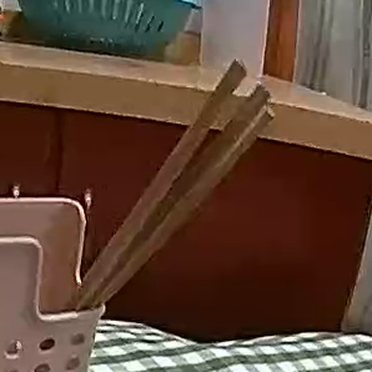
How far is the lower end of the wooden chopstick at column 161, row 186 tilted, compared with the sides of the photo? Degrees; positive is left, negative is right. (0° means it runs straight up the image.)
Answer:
35
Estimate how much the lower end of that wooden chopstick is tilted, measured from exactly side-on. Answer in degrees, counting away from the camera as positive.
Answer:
15
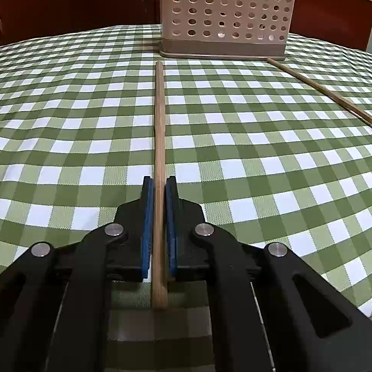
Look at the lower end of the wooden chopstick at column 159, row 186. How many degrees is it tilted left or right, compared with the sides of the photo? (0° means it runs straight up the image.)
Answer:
0°
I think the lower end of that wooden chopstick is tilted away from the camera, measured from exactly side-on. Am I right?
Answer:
No
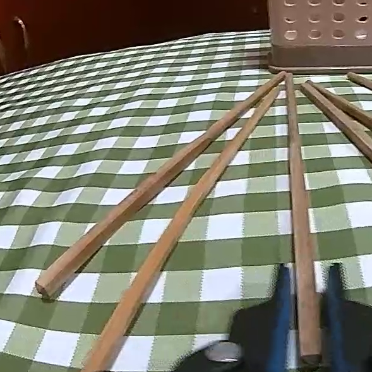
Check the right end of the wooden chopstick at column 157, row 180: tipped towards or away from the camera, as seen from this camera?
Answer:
Away from the camera
